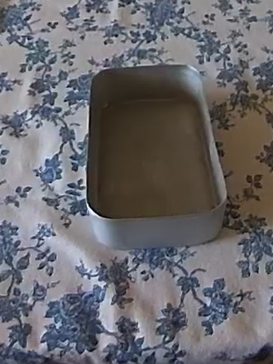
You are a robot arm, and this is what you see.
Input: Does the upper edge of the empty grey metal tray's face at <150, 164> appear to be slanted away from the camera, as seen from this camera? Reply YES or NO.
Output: YES
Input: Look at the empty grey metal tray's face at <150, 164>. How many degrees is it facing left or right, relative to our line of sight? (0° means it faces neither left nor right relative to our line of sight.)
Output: 2 degrees left.
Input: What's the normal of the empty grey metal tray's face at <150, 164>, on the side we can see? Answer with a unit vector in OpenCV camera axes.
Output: (-0.04, -0.59, -0.80)
